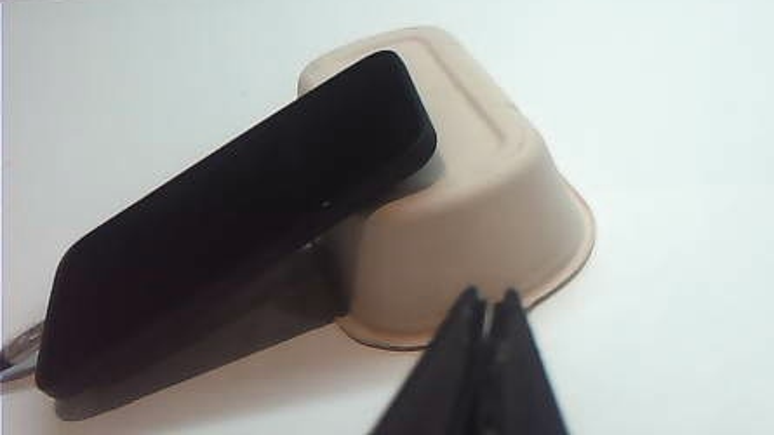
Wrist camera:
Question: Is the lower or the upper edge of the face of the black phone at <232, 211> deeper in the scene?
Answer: upper

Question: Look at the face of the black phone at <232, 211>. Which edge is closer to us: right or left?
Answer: right

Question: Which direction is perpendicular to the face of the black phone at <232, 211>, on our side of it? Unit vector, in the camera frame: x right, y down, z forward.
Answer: (-0.53, -0.54, -0.65)

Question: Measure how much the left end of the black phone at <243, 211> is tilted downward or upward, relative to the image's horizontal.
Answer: 36 degrees down

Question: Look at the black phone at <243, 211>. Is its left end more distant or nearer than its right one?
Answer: more distant

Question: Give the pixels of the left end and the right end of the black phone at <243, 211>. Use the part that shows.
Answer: <26, 367> and <420, 85>

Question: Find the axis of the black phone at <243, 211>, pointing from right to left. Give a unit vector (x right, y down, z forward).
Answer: (-0.80, 0.58, 0.17)

